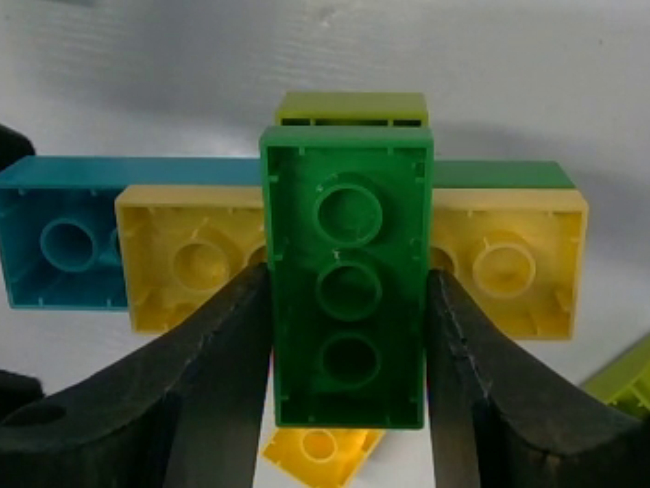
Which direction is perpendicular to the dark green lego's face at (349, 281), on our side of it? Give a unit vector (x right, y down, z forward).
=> x=-0.10, y=0.38, z=-0.92
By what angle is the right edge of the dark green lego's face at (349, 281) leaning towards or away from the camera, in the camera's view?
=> towards by 4 deg
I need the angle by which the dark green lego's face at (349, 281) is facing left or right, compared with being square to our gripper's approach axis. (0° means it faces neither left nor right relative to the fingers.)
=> left by 2 deg
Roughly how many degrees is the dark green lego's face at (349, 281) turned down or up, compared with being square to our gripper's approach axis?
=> up by 31 deg
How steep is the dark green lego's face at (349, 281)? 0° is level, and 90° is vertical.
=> 10 deg
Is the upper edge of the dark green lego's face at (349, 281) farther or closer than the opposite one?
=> closer
